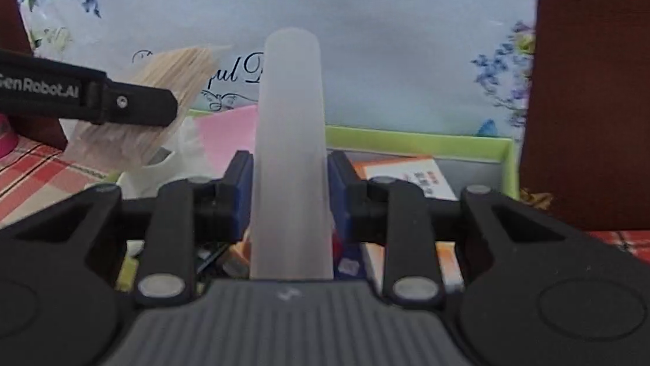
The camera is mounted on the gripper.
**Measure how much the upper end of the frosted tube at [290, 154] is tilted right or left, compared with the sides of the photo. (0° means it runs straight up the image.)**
Right by 1°.

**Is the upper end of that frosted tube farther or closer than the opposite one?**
Farther.

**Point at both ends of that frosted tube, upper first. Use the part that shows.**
[291, 28] and [289, 280]

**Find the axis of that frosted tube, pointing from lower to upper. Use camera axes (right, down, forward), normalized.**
[-0.04, -0.85, 0.53]

